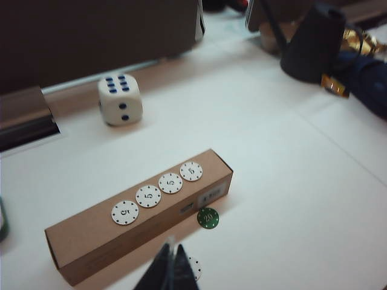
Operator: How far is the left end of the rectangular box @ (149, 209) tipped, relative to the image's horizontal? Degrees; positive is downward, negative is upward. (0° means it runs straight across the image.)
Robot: 30
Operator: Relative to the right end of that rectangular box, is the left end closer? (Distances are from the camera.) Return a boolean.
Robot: True
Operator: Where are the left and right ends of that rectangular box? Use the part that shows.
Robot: (54, 263) and (228, 164)
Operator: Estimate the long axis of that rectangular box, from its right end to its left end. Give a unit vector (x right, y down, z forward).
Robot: x=-0.82, y=0.40, z=-0.41
